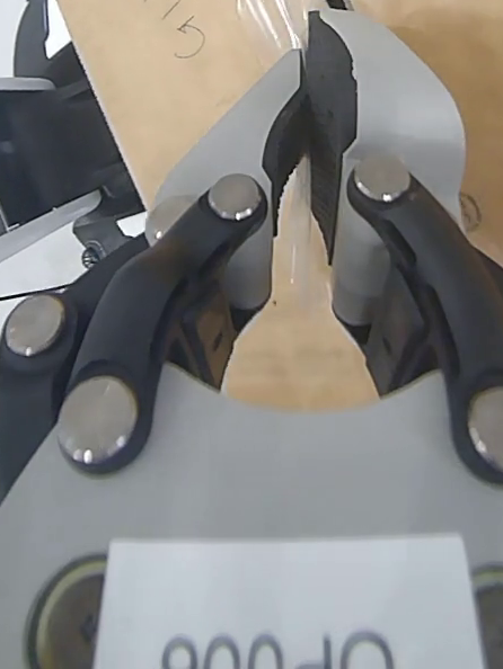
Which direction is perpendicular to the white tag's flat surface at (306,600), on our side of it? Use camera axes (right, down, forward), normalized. [-0.06, -0.34, -0.94]
